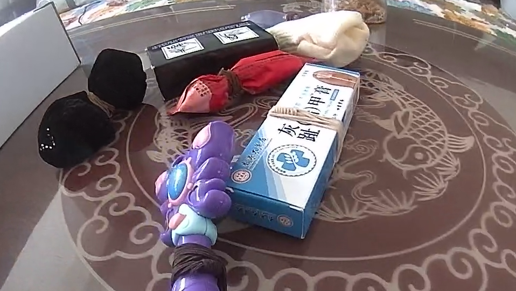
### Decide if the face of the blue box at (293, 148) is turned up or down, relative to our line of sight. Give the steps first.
Normal (right, down, forward): (-0.08, -0.78, -0.61)
Result: Up.

